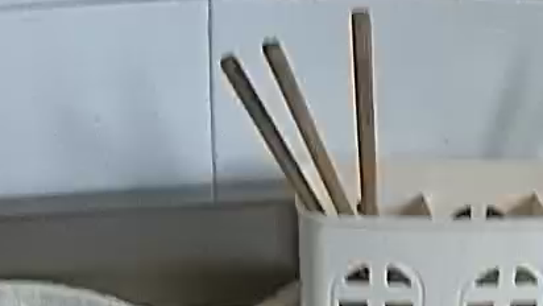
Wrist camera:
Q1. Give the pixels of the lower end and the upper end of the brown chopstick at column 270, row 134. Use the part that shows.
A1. column 316, row 213 and column 224, row 54

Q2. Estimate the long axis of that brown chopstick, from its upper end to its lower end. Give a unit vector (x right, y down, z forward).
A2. (0.40, 0.67, 0.62)

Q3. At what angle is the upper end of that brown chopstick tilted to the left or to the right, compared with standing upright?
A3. left by 25 degrees

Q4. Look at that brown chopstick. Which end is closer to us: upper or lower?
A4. upper

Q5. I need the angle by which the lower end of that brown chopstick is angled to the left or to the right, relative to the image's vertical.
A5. right by 30 degrees

